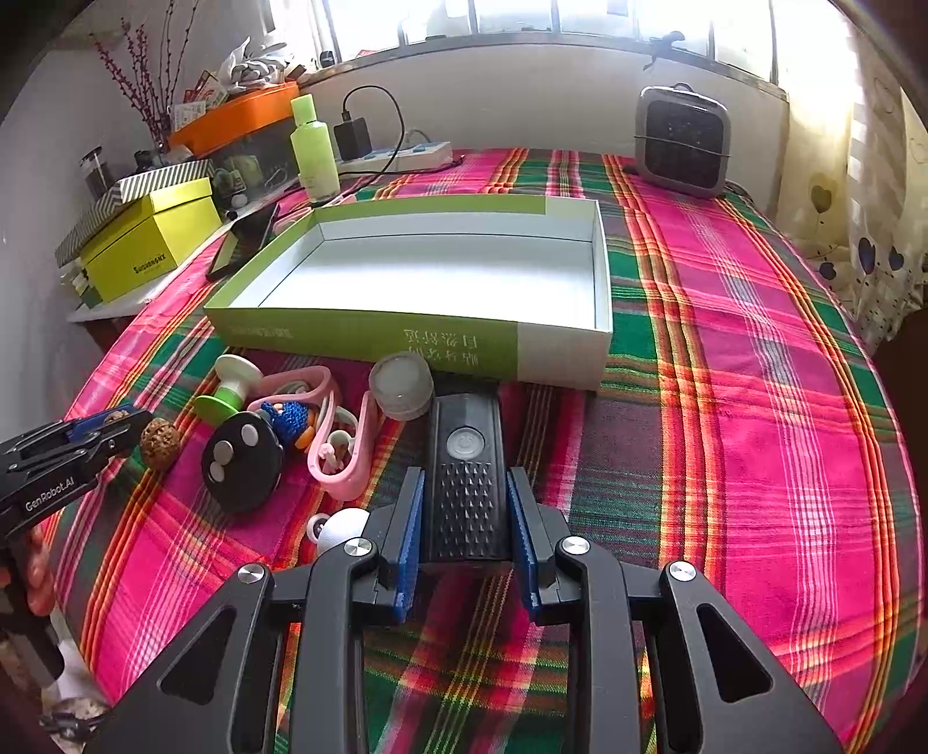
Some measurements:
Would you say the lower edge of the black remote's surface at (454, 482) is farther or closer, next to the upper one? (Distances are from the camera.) Closer.
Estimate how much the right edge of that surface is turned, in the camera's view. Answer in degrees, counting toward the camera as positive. 7
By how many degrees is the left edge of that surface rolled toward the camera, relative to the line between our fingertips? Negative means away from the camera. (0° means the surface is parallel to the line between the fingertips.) -6
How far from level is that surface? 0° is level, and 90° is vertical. 1°.
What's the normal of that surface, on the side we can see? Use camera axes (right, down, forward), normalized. (-0.09, -0.67, -0.74)
